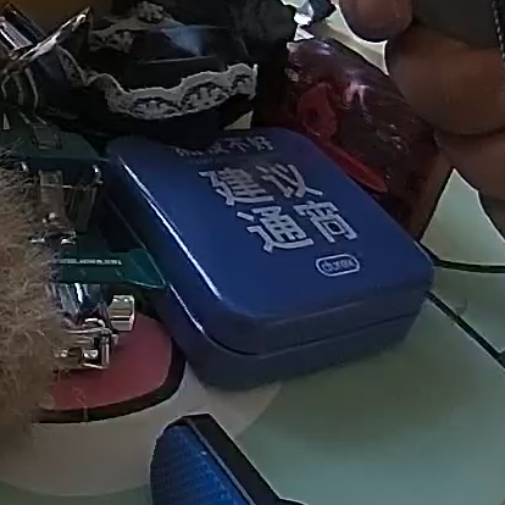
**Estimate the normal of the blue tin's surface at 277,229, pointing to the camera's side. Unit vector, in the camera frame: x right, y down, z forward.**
x=0.35, y=-0.74, z=-0.57

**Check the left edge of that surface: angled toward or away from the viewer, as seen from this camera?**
Toward the viewer

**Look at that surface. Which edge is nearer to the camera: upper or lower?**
The lower edge

